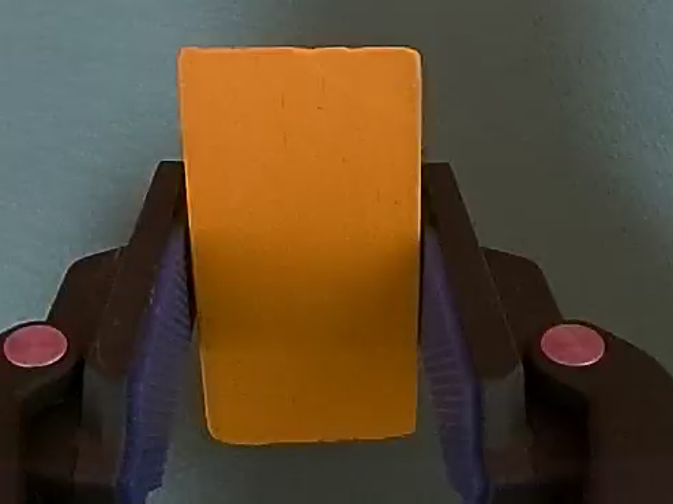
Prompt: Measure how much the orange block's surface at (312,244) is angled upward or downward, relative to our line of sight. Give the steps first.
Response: Normal (right, down, forward): x=0.04, y=0.44, z=-0.90
Result: Down by 26°

